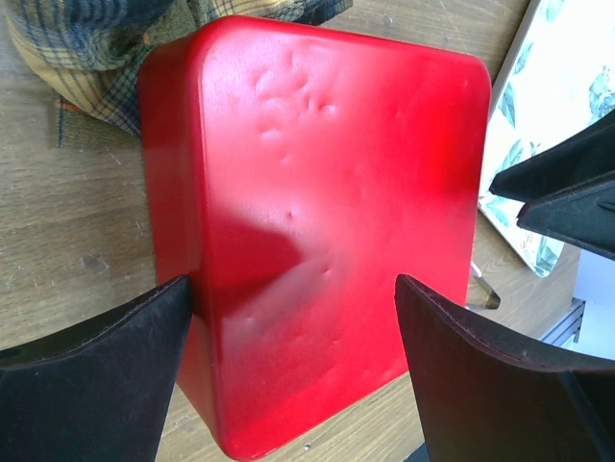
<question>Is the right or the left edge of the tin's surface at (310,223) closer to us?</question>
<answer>left</answer>
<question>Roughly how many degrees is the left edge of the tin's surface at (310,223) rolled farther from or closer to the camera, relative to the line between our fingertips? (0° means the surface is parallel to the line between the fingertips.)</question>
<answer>36 degrees closer</answer>
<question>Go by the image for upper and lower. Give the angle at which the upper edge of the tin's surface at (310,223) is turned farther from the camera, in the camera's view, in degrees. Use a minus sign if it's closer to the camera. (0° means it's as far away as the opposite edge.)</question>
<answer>-13</answer>
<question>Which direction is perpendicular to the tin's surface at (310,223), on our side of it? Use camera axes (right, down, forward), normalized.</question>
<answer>x=0.59, y=0.20, z=-0.78</answer>
